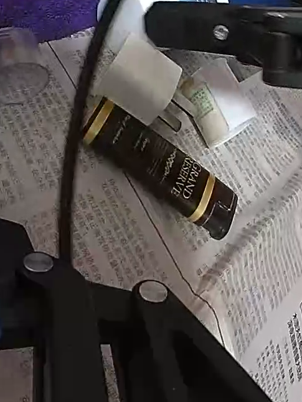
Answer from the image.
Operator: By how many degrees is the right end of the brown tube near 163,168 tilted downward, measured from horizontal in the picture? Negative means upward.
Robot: 38
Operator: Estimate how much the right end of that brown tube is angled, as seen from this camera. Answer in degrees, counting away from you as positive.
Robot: 16
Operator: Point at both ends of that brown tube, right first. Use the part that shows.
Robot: 233,224 and 89,114
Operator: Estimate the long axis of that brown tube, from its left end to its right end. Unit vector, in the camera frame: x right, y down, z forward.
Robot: (0.77, 0.57, 0.28)
